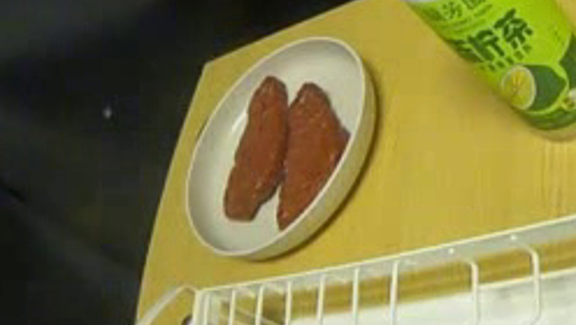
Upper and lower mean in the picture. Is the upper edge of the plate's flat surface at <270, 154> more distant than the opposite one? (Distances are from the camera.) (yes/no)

Yes.

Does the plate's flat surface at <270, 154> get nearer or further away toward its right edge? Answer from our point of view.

Nearer.

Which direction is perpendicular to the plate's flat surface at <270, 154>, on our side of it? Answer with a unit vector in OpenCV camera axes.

x=-0.71, y=-0.43, z=-0.56

